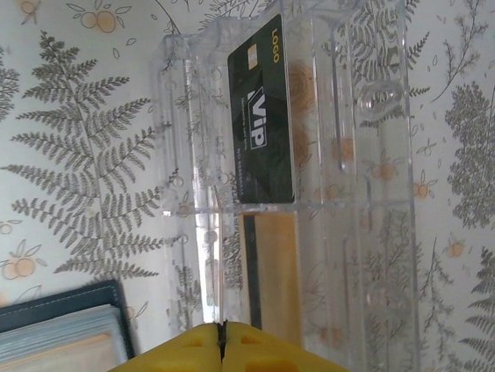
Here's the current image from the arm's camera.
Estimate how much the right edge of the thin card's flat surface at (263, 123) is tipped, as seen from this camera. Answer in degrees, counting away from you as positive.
-56
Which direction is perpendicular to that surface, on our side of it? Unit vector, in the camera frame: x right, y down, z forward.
[-0.85, 0.06, -0.52]
